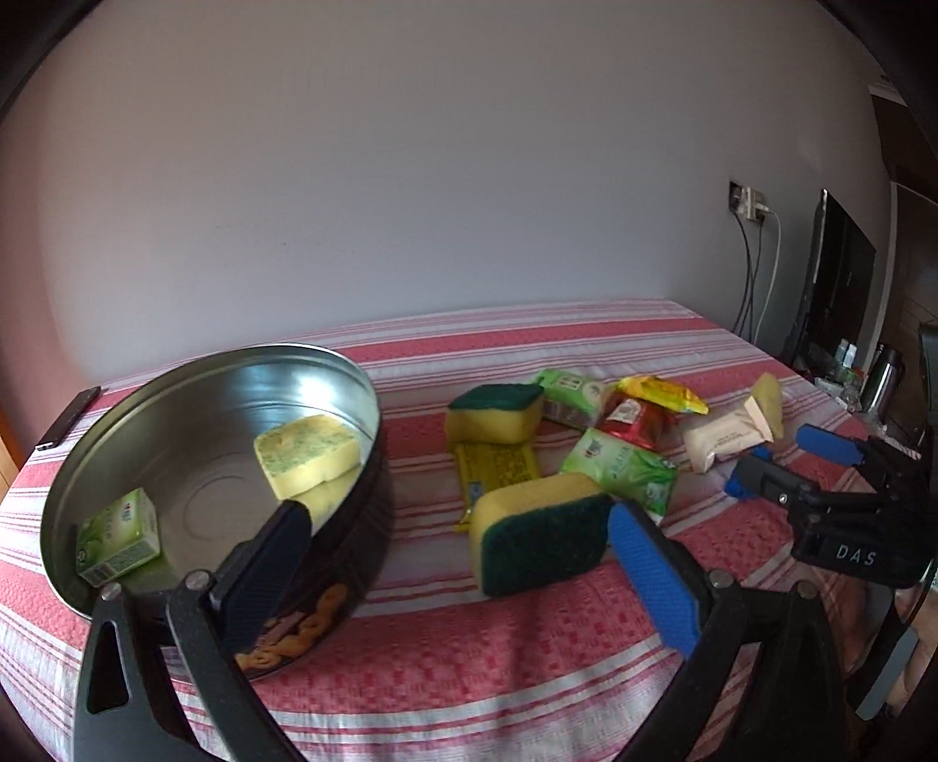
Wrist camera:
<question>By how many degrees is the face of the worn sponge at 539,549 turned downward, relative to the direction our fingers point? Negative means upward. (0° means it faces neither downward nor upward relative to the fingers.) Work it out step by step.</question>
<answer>Normal (right, down, forward): (0.26, 0.29, -0.92)
Fingers: (-0.04, -0.21, 0.98)
Result: 5</answer>
